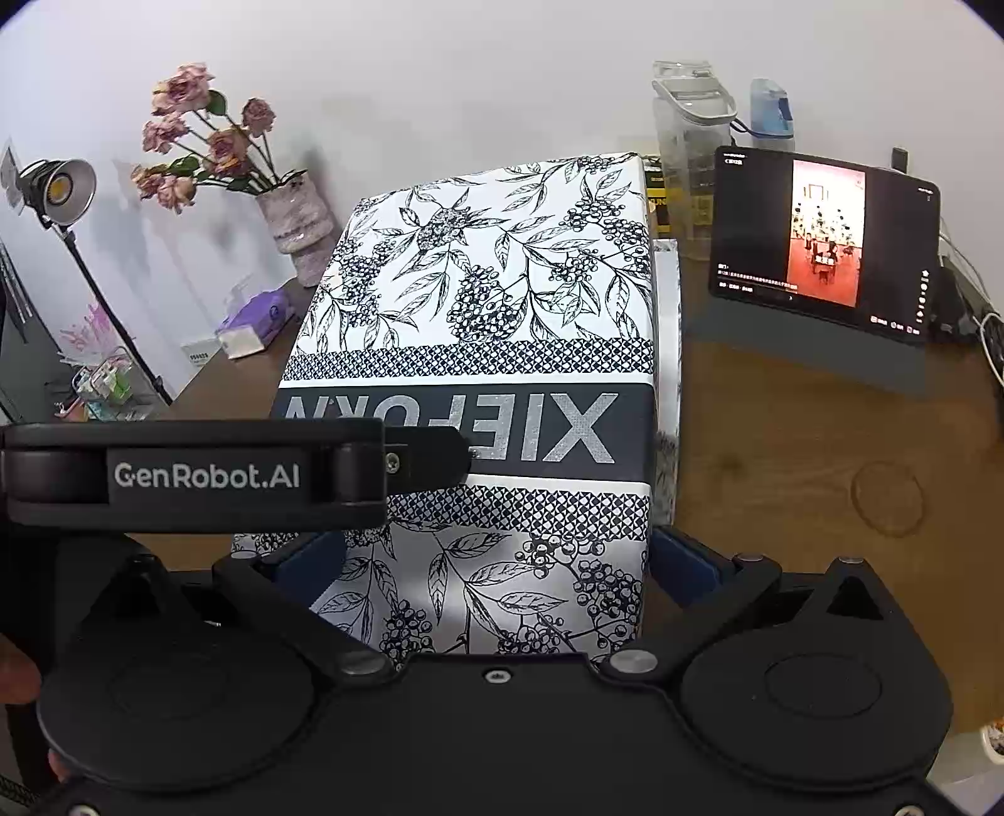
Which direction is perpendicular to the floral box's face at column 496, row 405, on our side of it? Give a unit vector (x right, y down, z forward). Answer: [-0.32, -0.40, -0.86]
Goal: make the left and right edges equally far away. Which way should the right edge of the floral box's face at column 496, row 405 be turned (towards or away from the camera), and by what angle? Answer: turn it 21 deg away from the camera
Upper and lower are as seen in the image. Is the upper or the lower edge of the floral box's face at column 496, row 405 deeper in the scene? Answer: upper
